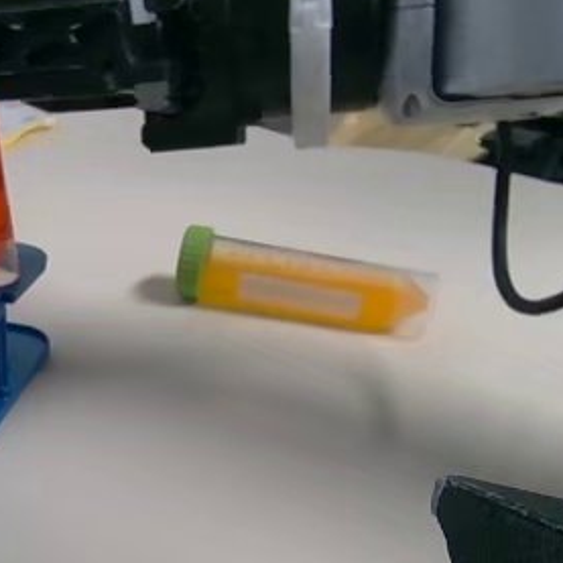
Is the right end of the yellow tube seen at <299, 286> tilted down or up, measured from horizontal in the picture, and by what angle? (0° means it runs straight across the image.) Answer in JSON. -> {"direction": "down", "degrees": 11}
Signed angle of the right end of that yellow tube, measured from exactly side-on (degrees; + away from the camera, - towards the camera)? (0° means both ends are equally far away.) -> 0
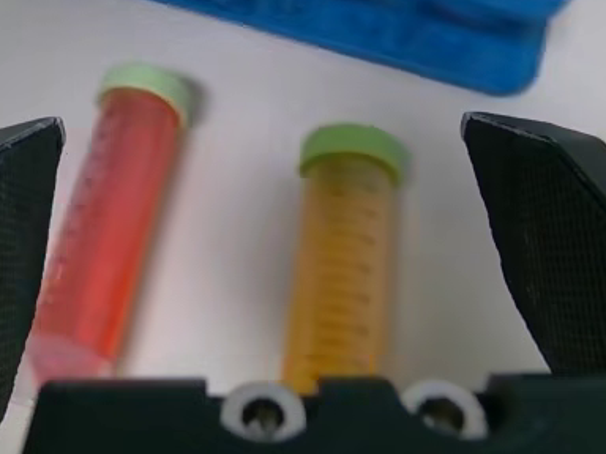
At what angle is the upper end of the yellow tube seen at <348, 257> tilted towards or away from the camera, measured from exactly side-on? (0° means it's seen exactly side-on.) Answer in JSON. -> {"direction": "away", "degrees": 21}
